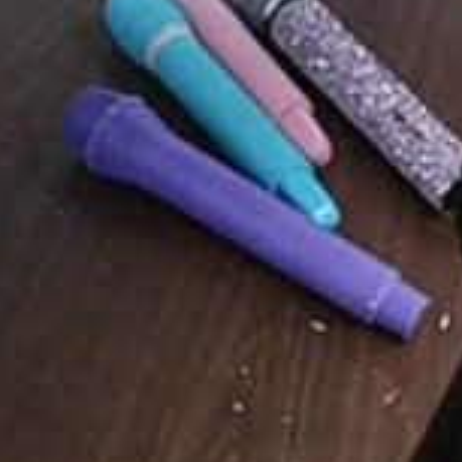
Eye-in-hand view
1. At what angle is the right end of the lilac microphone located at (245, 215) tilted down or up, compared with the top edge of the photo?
32° down
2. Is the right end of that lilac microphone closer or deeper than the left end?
Closer
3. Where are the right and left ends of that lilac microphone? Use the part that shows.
(419, 324) and (71, 106)
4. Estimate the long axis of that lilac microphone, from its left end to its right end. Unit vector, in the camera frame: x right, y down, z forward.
[0.80, 0.51, -0.33]
